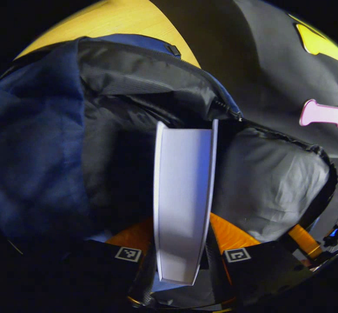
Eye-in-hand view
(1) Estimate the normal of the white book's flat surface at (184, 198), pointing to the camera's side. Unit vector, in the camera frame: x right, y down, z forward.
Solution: x=-0.18, y=-0.01, z=-0.98
